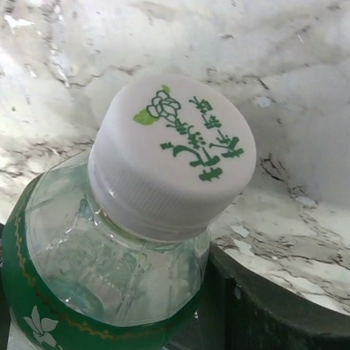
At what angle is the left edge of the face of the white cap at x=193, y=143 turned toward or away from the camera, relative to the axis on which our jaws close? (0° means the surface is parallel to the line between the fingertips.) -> toward the camera by 11°
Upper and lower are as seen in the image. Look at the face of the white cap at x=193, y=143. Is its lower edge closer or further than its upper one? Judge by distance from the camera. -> closer
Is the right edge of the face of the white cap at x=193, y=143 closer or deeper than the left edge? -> deeper
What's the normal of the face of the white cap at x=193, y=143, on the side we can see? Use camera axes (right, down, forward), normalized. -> (0.31, -0.49, -0.81)
